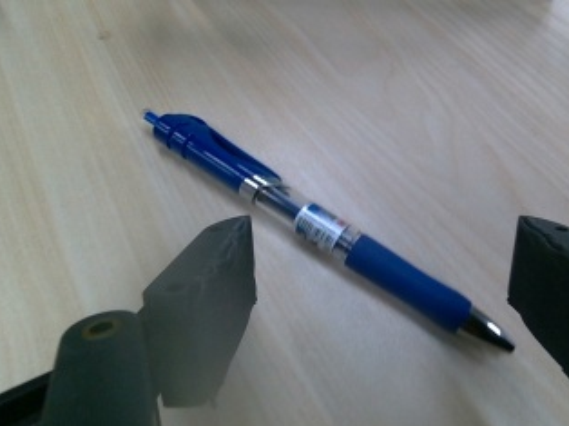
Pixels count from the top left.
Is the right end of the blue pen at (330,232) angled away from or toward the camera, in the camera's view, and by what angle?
21 deg toward the camera
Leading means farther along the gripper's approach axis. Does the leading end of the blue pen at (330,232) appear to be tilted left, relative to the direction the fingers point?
Yes
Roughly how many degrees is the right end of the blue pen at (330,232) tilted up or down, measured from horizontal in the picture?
34 deg down
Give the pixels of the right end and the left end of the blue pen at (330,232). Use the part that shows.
(510,352) and (147,109)
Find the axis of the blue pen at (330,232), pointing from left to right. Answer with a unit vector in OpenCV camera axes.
x=0.76, y=0.52, z=-0.39
